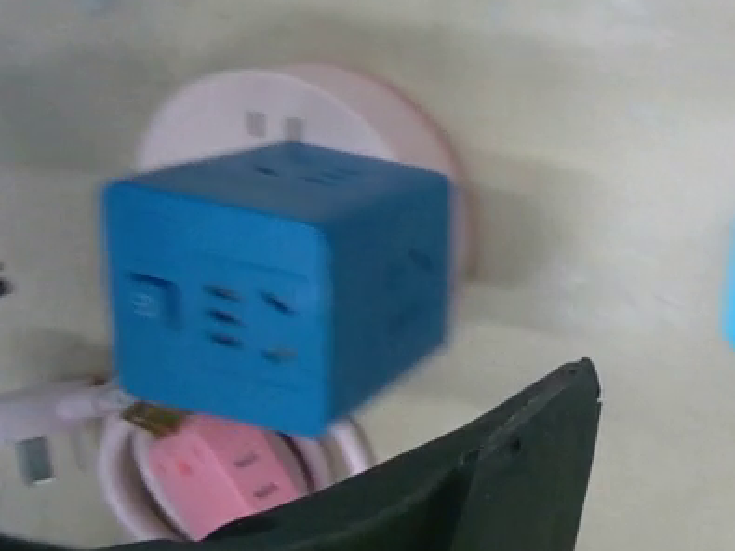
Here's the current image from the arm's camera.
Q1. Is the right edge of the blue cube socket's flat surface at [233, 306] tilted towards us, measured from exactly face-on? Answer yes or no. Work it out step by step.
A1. Normal (right, down, forward): [-0.56, 0.30, -0.78]
Result: yes

